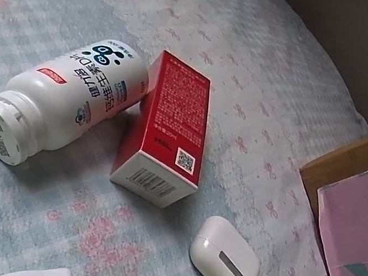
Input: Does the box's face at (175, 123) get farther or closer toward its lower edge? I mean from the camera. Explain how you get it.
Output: Normal (right, down, forward): [0.60, -0.46, -0.65]
Result: Closer
